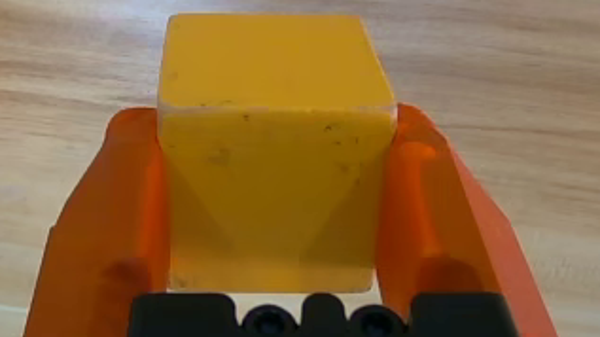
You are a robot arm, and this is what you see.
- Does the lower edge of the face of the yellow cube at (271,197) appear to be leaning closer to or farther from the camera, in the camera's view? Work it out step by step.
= Normal (right, down, forward): x=0.06, y=0.58, z=-0.81
Result: farther
